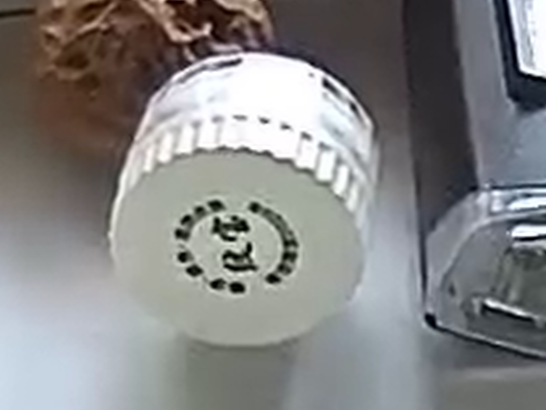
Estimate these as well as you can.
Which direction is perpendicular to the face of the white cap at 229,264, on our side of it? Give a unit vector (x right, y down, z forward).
[-0.11, 0.57, -0.81]
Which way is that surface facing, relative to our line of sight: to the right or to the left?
Left.
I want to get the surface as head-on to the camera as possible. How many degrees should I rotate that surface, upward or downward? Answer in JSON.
{"turn": "up", "degrees": 38}
